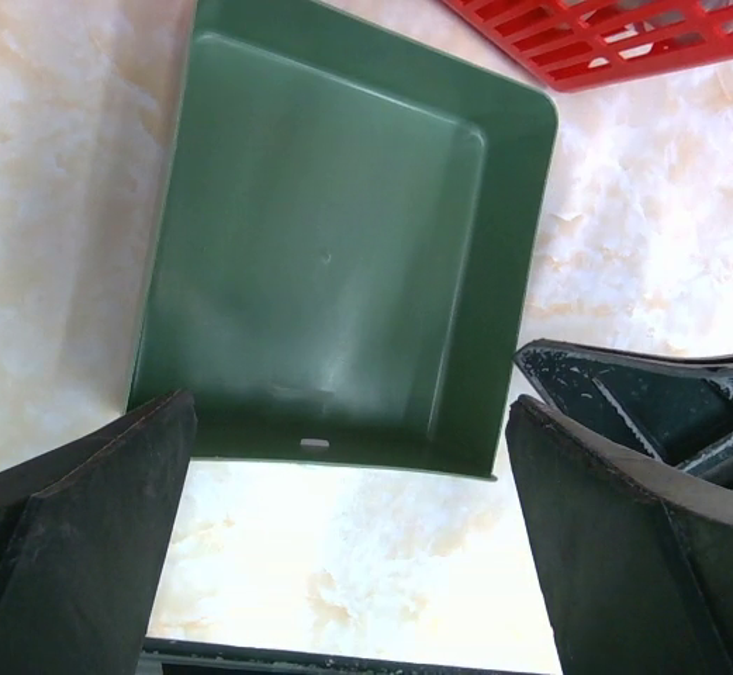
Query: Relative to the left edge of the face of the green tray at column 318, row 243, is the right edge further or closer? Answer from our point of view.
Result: further
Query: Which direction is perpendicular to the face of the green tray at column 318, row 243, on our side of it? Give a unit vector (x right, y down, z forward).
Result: (0.41, 0.11, -0.91)
